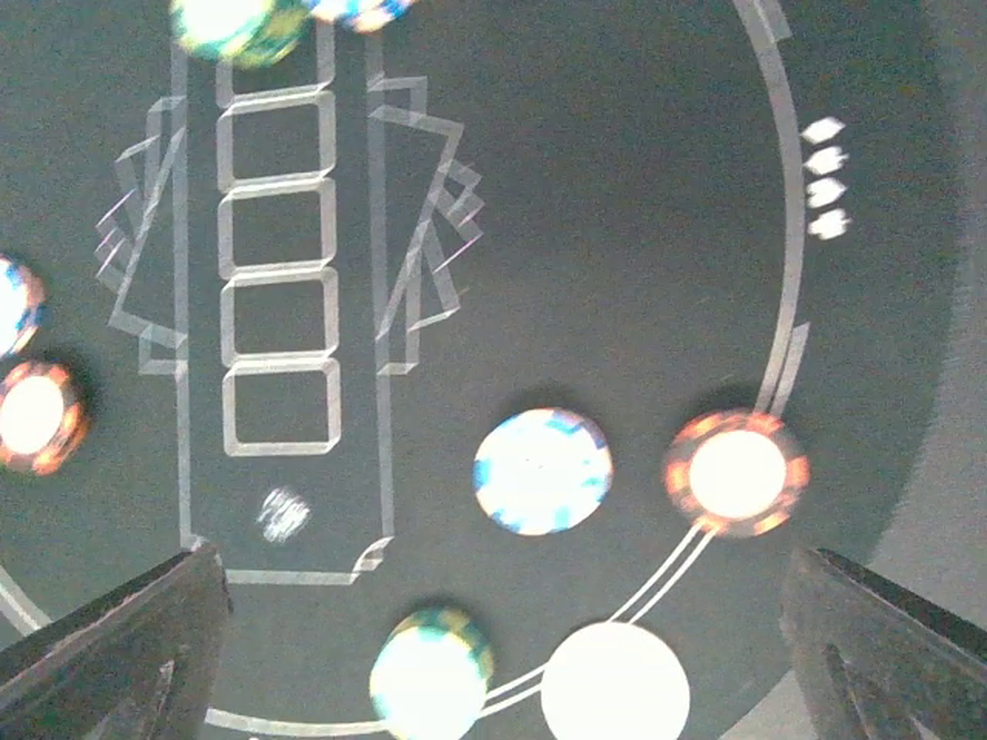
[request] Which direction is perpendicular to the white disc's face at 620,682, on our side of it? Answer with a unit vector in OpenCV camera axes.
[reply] x=-0.20, y=-0.08, z=-0.98
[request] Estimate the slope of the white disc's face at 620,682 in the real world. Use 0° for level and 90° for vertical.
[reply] 3 degrees
